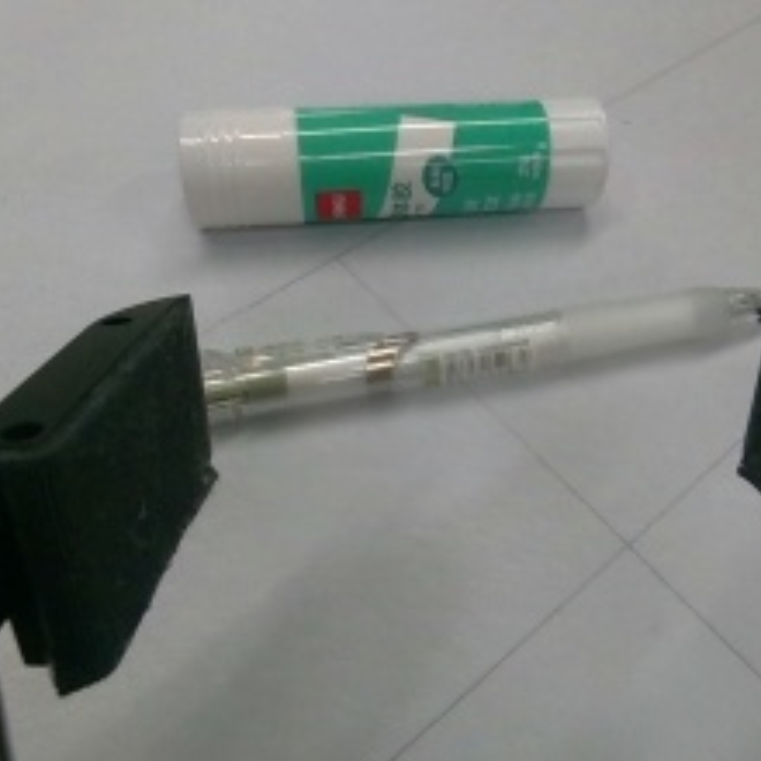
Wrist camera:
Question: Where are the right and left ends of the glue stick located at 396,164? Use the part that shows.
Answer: 607,154 and 182,175

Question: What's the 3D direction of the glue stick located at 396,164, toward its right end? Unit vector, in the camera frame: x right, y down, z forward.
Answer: x=1.00, y=-0.08, z=0.03

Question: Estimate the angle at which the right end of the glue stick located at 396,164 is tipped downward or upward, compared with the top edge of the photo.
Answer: Upward by 3°

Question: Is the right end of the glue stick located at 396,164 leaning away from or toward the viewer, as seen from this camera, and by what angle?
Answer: Away from the viewer by 4°

